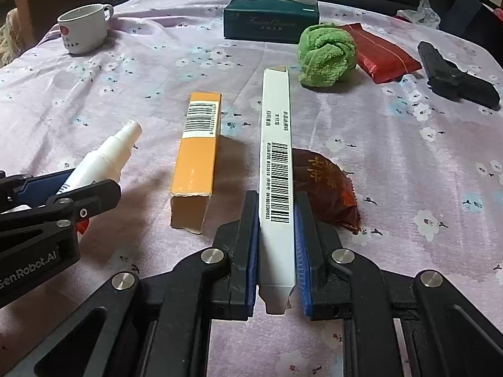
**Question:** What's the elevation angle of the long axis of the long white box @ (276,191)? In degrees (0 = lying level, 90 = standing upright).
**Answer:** 11 deg

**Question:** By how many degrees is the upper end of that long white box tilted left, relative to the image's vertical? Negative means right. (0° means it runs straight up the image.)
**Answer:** 1

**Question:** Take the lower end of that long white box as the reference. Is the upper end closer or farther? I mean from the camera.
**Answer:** Farther

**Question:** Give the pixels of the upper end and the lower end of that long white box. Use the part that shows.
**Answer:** (274,67) and (277,314)

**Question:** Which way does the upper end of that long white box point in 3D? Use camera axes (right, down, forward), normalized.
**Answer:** x=0.04, y=-0.89, z=0.45

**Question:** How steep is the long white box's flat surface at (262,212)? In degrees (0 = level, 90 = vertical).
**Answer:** 11 deg

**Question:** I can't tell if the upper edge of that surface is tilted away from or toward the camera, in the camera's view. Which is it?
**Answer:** Away

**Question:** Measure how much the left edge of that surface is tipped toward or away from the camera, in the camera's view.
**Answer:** Toward by 4 deg

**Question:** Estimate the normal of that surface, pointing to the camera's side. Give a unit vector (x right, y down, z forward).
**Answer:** x=0.04, y=-0.45, z=-0.89

